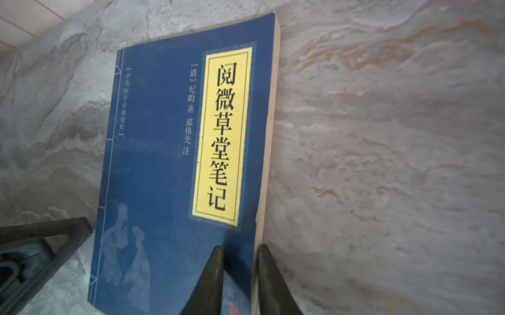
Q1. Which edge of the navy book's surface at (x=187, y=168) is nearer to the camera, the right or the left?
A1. the right edge

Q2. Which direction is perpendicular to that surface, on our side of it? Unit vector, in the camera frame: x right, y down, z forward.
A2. (-0.34, -0.07, -0.94)

